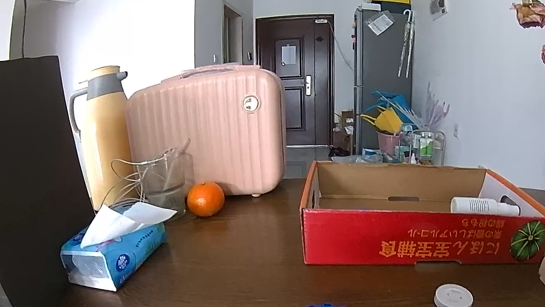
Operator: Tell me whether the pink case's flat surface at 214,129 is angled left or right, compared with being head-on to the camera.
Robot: left
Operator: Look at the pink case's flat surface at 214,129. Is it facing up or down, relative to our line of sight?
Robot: down
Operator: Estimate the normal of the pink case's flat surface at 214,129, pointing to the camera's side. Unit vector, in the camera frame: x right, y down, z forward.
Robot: [-0.11, 0.22, -0.97]
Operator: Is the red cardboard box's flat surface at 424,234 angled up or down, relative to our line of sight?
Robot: down
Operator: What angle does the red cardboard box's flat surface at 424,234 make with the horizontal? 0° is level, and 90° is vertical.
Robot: 87°
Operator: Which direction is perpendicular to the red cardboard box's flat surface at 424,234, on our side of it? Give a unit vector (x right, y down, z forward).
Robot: [-0.18, 0.26, -0.95]
